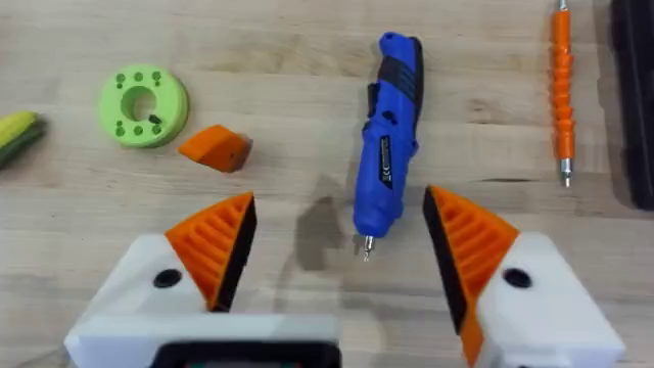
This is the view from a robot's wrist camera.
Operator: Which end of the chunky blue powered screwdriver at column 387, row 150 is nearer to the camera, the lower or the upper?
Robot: The lower end.
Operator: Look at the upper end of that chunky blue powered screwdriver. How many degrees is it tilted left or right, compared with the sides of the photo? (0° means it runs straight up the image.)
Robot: Right by 10°.
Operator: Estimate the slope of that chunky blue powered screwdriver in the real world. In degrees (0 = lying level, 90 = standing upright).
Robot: 3°.
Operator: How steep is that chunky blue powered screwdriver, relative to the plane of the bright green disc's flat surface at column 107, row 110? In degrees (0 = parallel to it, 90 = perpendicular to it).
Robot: 3°.
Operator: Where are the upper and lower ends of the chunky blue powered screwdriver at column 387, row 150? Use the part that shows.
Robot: column 407, row 34 and column 368, row 260
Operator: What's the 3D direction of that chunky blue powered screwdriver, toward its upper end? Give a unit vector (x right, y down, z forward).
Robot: x=0.19, y=-0.97, z=0.13
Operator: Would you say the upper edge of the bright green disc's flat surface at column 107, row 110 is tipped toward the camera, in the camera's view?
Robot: No.
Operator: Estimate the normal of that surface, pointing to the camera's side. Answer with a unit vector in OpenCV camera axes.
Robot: x=-0.05, y=-0.09, z=-1.00
